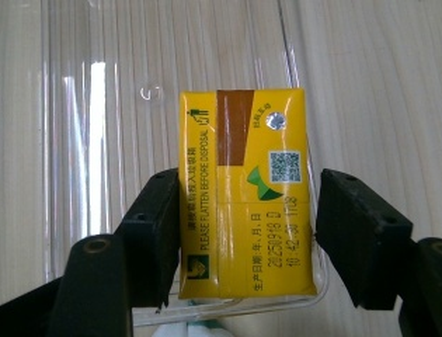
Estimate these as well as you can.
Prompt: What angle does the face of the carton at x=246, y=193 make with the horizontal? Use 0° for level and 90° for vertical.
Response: 2 deg

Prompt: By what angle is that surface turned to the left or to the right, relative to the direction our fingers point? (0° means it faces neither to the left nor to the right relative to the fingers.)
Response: 1 deg left

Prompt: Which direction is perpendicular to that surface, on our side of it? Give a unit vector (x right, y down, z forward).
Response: [-0.01, -0.18, -0.98]

